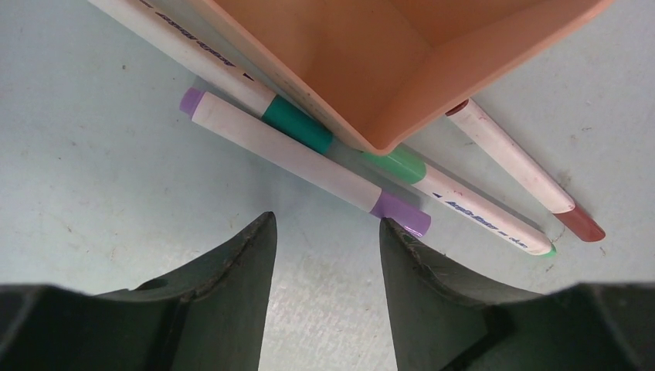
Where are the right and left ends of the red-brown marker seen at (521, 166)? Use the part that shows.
(599, 240) and (456, 104)

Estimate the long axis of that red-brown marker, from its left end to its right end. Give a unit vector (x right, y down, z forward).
(0.78, 0.57, 0.26)

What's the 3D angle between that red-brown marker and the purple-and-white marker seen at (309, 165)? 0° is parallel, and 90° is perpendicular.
8 degrees

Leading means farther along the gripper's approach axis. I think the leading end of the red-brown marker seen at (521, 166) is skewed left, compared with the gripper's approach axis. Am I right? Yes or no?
yes

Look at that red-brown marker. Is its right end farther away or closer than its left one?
farther away

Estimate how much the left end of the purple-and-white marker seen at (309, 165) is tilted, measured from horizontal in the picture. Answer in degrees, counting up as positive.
28

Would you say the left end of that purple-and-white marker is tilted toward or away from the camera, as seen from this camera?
toward

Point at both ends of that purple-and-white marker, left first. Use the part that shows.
(183, 97) and (428, 228)

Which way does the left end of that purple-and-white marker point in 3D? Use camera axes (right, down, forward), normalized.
(-0.85, -0.45, -0.27)

